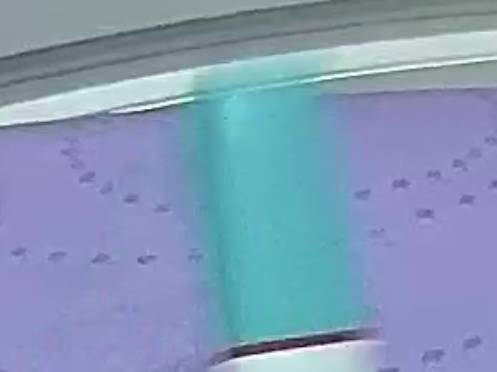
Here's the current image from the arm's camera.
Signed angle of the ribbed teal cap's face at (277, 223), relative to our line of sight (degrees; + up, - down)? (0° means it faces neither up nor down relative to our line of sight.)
16
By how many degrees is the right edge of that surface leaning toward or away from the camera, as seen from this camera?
7 deg away
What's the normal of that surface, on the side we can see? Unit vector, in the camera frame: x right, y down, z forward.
[0.09, -0.31, -0.95]
